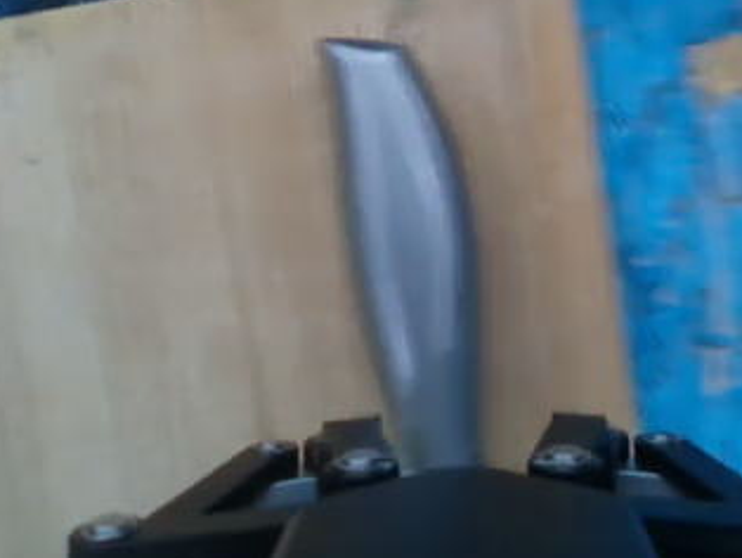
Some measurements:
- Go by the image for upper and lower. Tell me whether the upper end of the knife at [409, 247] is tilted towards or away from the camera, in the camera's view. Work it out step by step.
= Ends: upper [378, 33]; lower [442, 471]
Axis, lower to upper (right, down, forward): (-0.15, -0.97, -0.20)
Result: towards
